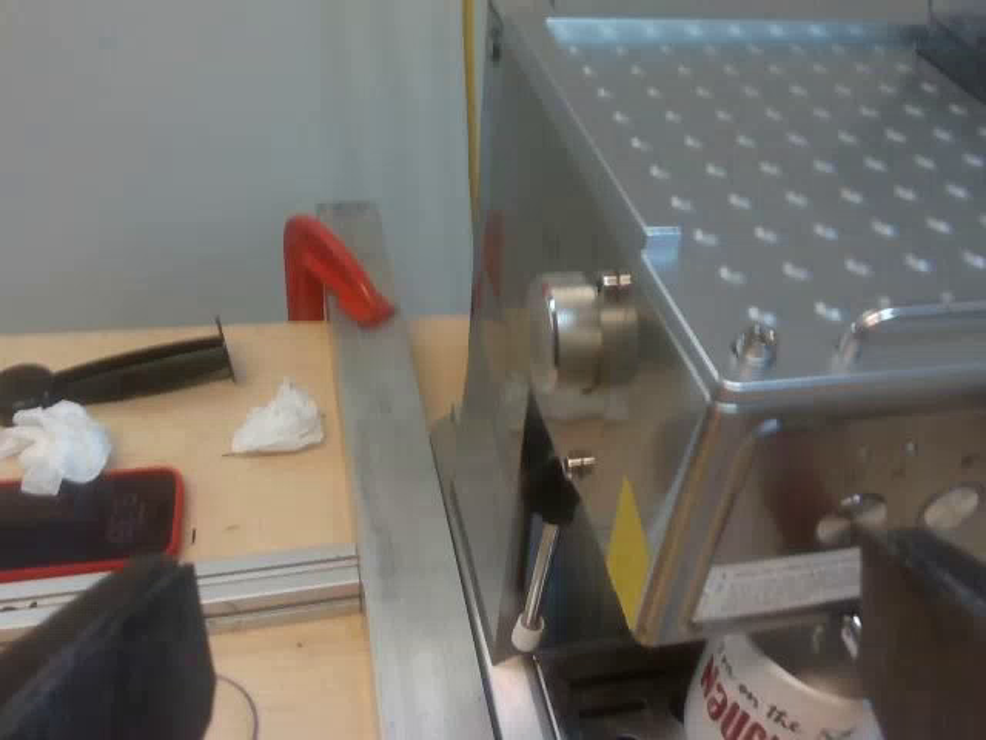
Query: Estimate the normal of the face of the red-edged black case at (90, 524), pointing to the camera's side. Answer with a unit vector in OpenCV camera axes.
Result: x=0.08, y=-0.75, z=-0.65
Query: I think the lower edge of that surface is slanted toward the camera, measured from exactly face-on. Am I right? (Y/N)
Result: Y
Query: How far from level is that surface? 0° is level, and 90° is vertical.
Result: 1°
